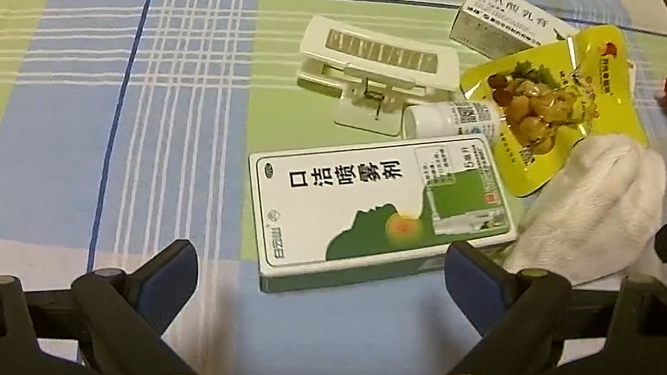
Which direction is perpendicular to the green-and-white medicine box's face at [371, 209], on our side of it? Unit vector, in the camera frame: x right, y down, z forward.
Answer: (0.11, -0.39, -0.91)
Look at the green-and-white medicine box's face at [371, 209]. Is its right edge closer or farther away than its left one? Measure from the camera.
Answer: farther away
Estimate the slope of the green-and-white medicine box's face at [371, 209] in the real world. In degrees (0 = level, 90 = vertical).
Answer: 1°
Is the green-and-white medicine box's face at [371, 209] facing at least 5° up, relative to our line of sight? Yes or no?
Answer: yes
